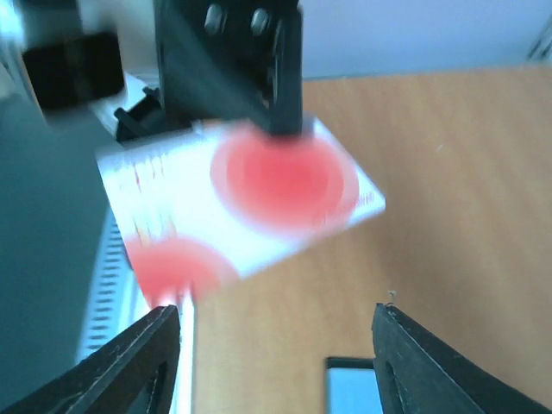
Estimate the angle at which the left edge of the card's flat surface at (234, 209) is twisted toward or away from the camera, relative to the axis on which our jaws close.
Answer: Toward the camera by 10 deg
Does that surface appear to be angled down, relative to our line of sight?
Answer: No
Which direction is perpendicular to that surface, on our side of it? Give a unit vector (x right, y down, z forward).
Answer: x=0.17, y=-0.53, z=-0.83
